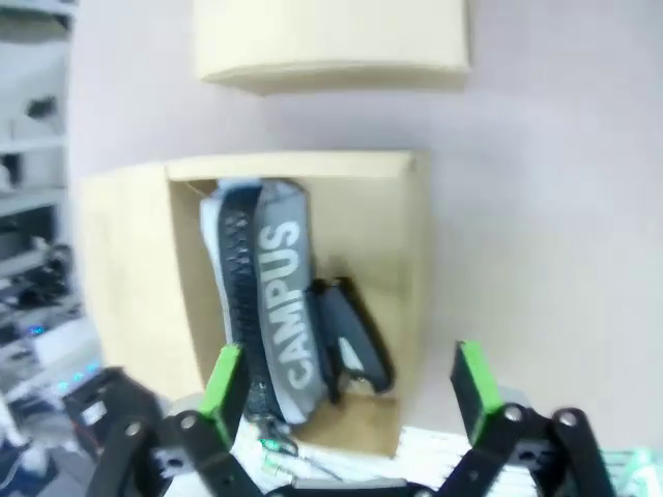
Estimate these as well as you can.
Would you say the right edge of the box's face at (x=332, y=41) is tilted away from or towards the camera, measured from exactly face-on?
towards
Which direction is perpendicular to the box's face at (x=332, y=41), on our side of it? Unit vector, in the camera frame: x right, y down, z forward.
(-0.30, 0.25, -0.92)
